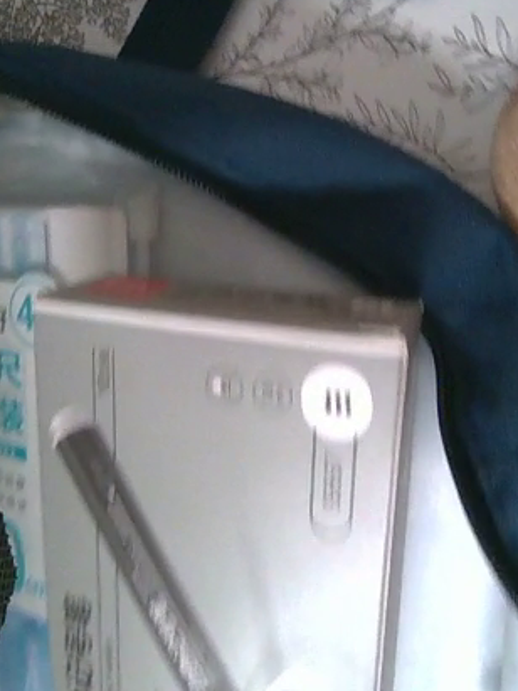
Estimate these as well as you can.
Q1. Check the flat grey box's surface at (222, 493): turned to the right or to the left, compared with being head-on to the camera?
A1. Left

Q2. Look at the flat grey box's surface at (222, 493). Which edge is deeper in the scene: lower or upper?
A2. Lower

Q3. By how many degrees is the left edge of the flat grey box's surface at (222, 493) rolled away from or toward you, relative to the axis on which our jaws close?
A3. Away by 19°

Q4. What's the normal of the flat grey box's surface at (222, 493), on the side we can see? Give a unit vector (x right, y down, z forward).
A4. x=-0.35, y=0.26, z=-0.90

